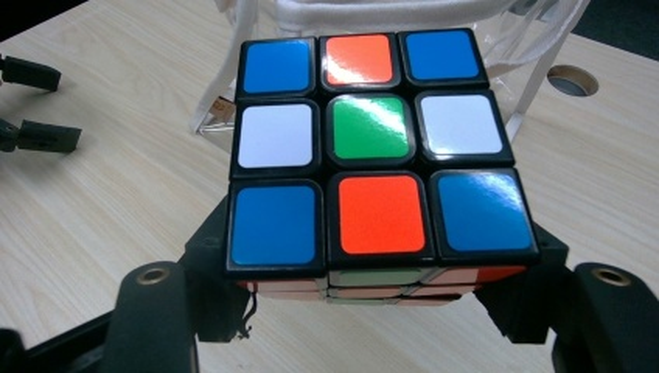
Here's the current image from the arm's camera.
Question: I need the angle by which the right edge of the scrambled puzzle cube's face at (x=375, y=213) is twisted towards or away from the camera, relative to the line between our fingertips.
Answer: towards the camera by 2 deg

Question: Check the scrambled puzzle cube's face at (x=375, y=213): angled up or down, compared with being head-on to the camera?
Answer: up

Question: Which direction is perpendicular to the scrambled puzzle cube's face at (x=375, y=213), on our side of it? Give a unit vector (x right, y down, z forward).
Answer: (-0.03, -0.41, -0.91)

